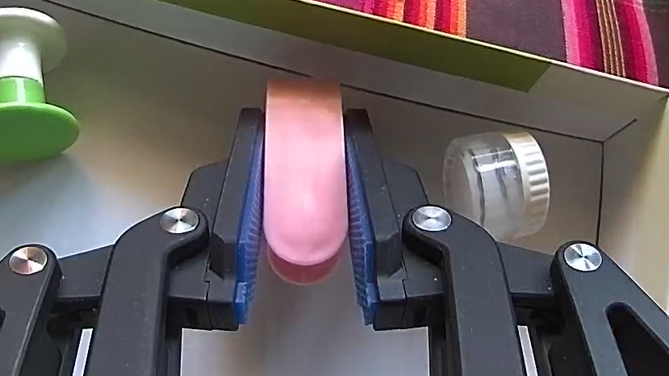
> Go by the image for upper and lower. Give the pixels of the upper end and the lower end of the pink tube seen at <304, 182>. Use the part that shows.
<302, 79> and <307, 283>
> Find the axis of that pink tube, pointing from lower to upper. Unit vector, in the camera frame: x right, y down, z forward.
x=-0.05, y=-0.96, z=0.28
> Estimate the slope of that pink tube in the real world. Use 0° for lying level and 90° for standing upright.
3°
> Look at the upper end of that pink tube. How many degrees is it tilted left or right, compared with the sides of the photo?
left by 1°
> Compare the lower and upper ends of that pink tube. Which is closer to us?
the lower end
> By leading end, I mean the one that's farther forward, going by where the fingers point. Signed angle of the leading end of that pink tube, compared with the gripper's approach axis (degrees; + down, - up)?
-37
